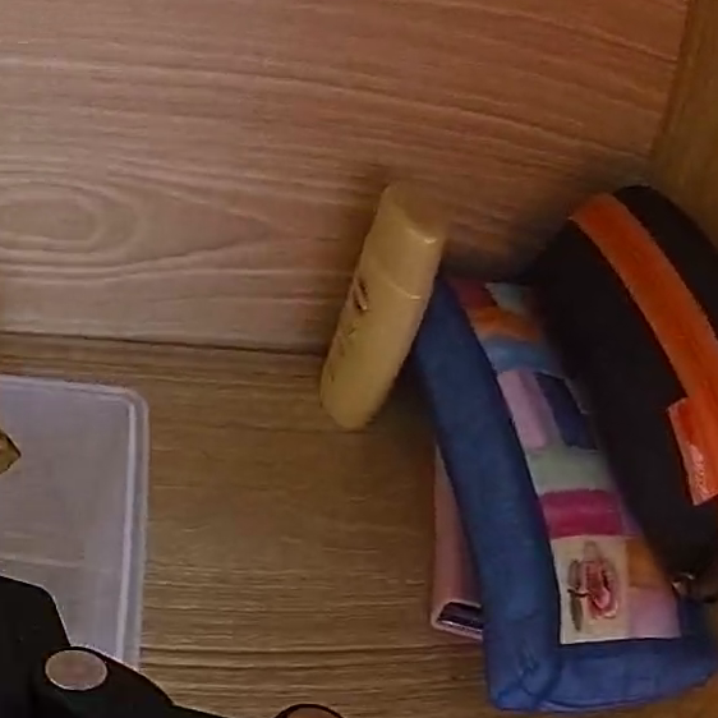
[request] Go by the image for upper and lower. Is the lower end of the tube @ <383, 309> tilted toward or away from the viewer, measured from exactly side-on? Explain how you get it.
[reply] Ends: lower <337, 427>; upper <420, 188>
Axis, upper to lower (right, down, forward): x=-0.31, y=0.76, z=0.57
Result: Away.
